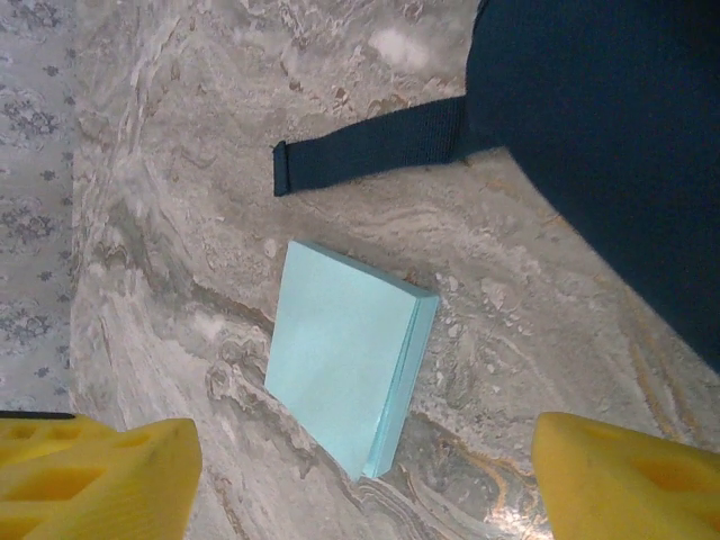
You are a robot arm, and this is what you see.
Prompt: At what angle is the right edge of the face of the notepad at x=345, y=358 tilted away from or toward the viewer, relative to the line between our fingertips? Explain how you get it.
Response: Normal (right, down, forward): x=-0.71, y=-0.01, z=-0.70
Line between the fingertips: x=1.00, y=-0.02, z=-0.01
Result: 45 degrees toward the viewer.

